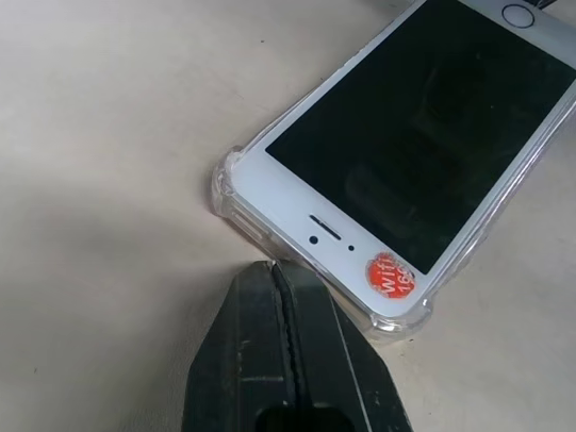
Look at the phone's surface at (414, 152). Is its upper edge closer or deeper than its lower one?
Deeper.
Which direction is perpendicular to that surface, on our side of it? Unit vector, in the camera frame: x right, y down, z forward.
[0.18, -0.46, -0.87]
